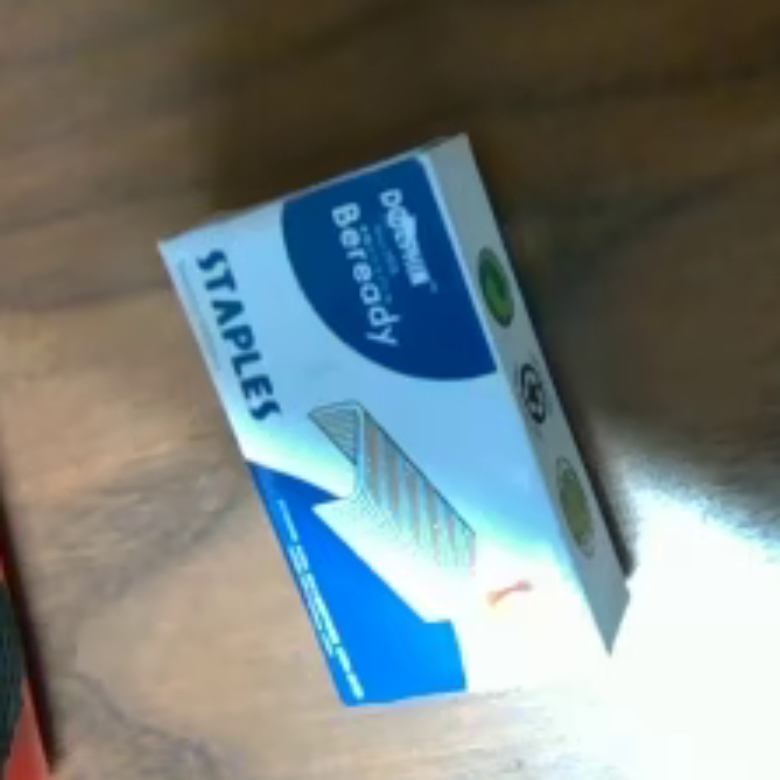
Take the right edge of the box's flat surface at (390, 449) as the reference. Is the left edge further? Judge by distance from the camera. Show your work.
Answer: Normal (right, down, forward): x=-0.35, y=0.33, z=-0.88
Result: yes
